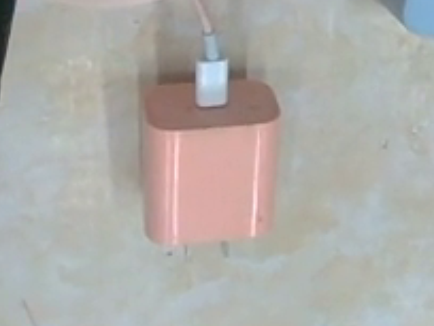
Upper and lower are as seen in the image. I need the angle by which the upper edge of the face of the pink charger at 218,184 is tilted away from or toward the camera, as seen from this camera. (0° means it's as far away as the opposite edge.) 34 degrees toward the camera
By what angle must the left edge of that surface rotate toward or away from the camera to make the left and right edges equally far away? Turn it 13 degrees away from the camera
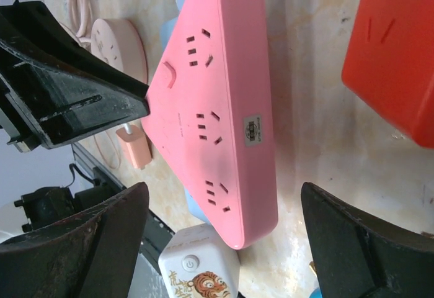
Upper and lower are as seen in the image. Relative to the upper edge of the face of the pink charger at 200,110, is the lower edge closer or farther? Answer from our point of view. Farther
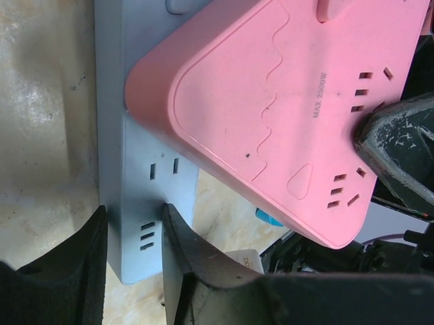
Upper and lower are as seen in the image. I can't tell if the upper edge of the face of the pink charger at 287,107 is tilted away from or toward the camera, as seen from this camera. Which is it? Toward the camera
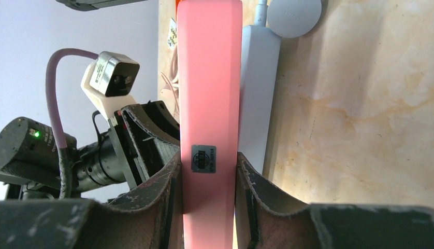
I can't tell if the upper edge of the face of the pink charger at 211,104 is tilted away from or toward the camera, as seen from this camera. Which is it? Toward the camera
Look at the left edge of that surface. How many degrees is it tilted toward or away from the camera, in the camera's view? 2 degrees away from the camera
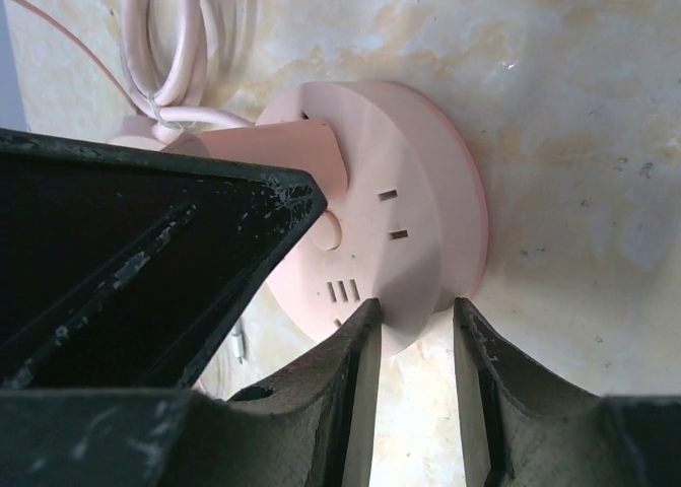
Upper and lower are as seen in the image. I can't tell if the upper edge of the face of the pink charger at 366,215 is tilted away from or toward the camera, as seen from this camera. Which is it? Toward the camera
